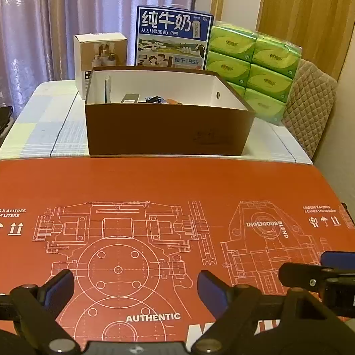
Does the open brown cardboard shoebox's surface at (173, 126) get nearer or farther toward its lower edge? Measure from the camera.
farther
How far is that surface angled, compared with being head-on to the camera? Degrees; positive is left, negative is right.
-13
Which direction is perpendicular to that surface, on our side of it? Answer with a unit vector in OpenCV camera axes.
(0.19, 0.69, -0.69)
